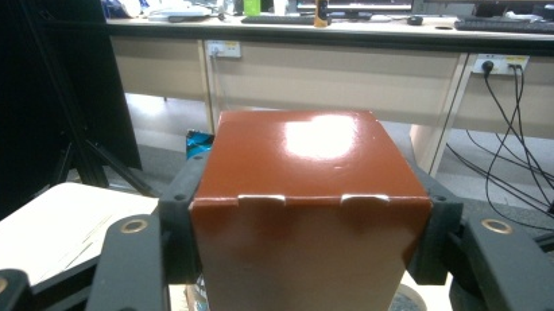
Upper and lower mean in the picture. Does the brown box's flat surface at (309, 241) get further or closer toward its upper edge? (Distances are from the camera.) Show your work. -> Normal (right, down, forward): x=0.05, y=0.54, z=-0.84
Result: closer
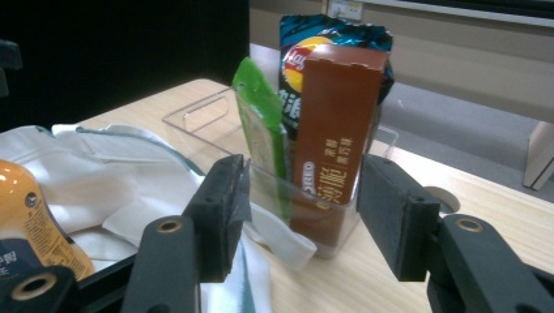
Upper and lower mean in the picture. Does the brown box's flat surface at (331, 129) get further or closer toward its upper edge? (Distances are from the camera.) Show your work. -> Normal (right, down, forward): x=-0.37, y=0.54, z=-0.76
Result: closer
